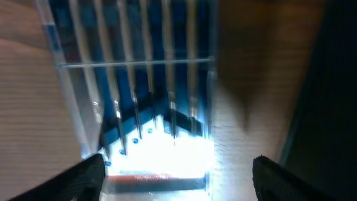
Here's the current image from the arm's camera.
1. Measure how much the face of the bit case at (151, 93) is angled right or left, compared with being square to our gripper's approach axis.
0°
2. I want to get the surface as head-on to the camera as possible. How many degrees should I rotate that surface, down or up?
Turn it up by 20°
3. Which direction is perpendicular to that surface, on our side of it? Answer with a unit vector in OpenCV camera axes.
[0.00, 0.38, -0.93]
